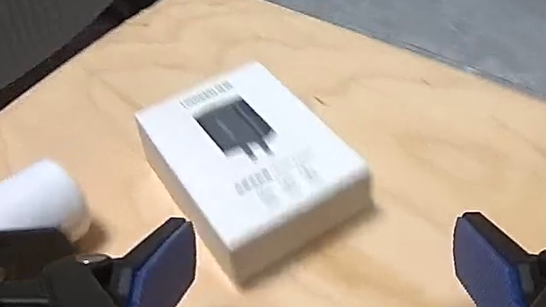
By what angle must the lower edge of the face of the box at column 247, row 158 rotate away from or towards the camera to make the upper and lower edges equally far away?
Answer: turn it 43° away from the camera
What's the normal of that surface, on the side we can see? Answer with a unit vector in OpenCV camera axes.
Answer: [-0.08, -0.68, -0.73]
